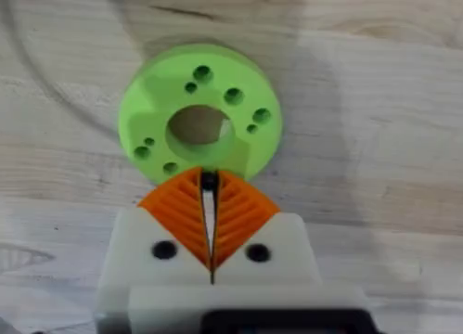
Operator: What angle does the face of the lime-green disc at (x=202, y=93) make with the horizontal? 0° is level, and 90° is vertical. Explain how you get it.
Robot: Normal (right, down, forward): (0.07, 0.58, -0.81)
Up: (0.08, 0.60, -0.79)
Result: 2 deg.
